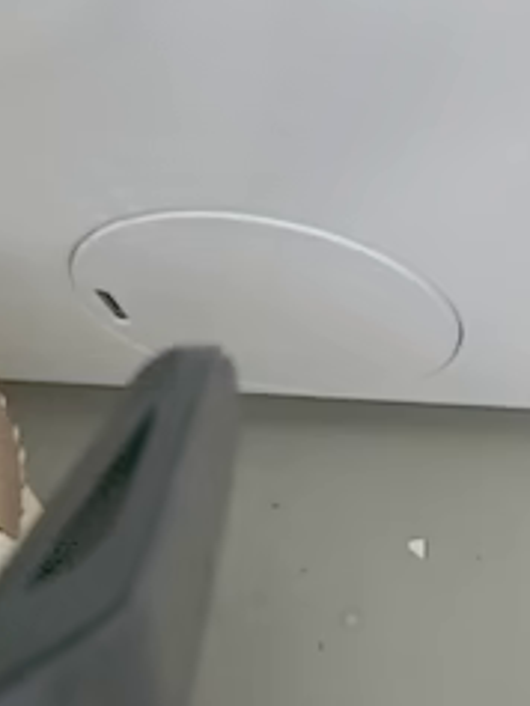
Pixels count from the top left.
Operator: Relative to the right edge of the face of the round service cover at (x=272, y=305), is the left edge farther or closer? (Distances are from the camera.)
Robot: Farther.
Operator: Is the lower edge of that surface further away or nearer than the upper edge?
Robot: Further away.
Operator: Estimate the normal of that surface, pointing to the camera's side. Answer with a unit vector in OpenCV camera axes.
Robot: x=-0.19, y=0.88, z=-0.43
